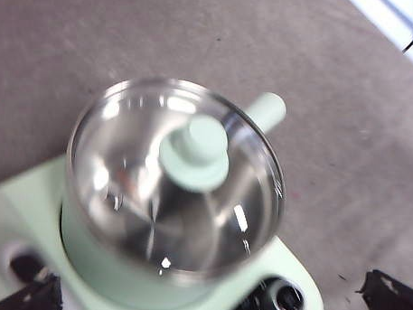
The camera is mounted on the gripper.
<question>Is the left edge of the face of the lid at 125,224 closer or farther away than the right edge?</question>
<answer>Closer.</answer>
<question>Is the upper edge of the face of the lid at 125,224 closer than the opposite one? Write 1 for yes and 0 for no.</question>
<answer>0</answer>
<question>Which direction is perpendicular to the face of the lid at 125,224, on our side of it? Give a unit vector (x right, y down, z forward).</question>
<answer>[0.34, -0.53, -0.78]</answer>
